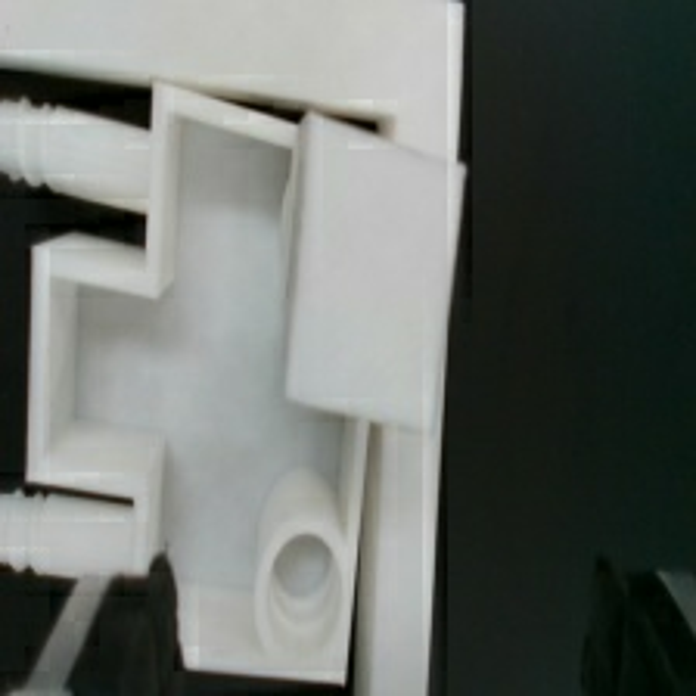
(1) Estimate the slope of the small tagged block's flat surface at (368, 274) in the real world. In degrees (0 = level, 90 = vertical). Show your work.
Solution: Normal (right, down, forward): x=0.12, y=0.15, z=-0.98
Up: x=0.16, y=0.18, z=-0.97
Result: 3°
